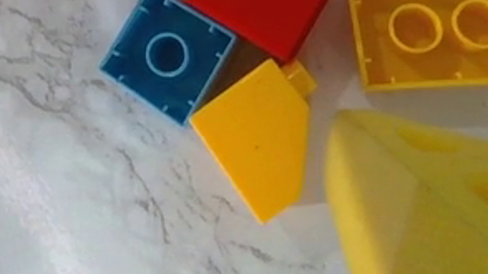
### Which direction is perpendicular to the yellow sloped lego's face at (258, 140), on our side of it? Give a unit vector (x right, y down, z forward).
(-0.10, 0.01, -0.99)

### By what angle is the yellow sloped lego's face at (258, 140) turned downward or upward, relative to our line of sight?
1° downward

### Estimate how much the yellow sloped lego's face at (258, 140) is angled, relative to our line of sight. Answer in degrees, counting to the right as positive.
-5

